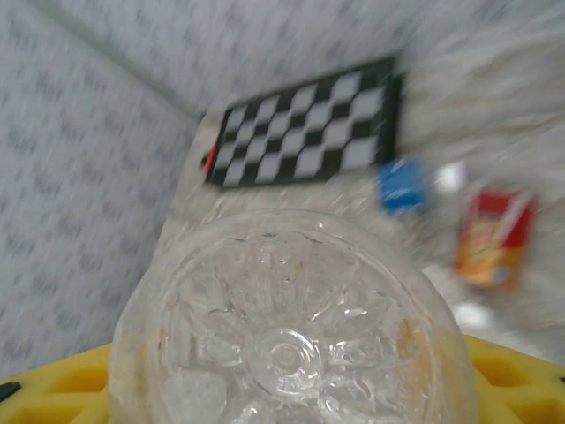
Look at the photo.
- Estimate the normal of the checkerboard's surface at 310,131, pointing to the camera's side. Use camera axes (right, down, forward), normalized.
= x=-0.59, y=-0.35, z=-0.73
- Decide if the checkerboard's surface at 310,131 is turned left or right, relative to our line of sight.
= Left.
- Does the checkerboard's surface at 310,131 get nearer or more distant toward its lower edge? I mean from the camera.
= Nearer.
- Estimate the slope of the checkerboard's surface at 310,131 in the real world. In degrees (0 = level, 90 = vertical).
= 1 degree.
